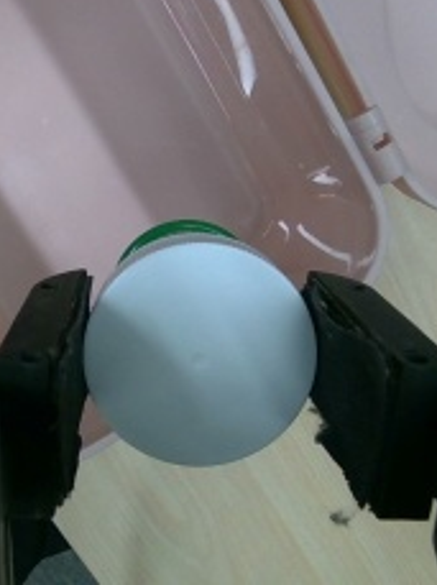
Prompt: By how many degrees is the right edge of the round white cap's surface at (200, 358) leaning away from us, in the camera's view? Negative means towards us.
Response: 6

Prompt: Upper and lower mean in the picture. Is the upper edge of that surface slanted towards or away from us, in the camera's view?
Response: Towards.

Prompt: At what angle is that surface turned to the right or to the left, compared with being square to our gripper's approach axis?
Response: 0 degrees.

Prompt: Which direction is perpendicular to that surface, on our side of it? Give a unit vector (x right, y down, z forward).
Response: [0.13, 0.17, -0.98]

